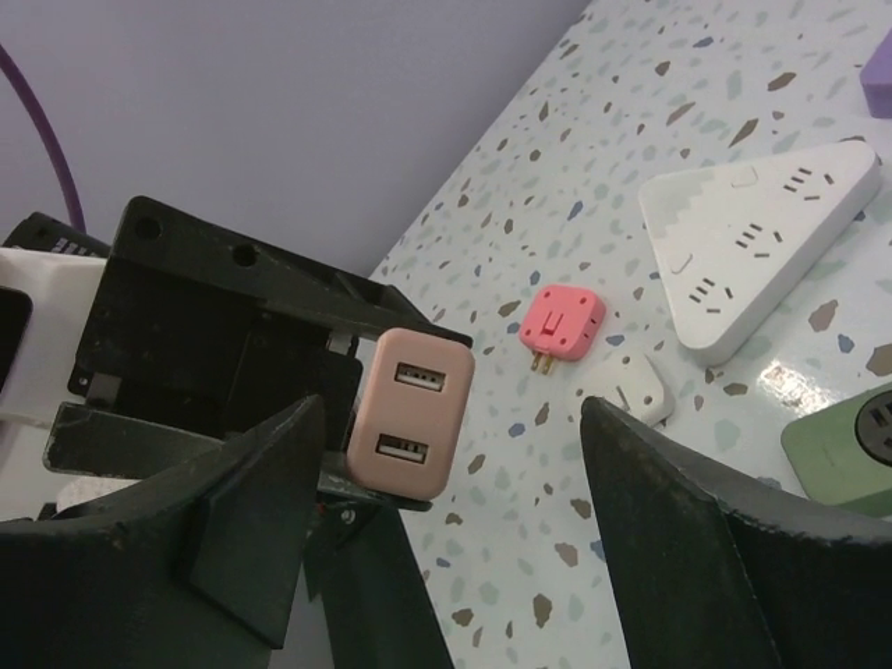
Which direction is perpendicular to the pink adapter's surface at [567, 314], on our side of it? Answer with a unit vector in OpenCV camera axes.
(-0.70, -0.43, -0.57)

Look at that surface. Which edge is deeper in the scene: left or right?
left

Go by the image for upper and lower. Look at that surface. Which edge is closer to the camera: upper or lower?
lower

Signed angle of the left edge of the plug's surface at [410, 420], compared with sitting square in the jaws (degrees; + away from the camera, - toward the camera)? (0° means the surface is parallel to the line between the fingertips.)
-4

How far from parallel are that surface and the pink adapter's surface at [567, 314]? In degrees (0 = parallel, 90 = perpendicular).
55 degrees

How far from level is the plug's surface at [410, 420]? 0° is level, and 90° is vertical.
55 degrees

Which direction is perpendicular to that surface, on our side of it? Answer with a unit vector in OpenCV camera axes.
(0.04, -0.09, -1.00)

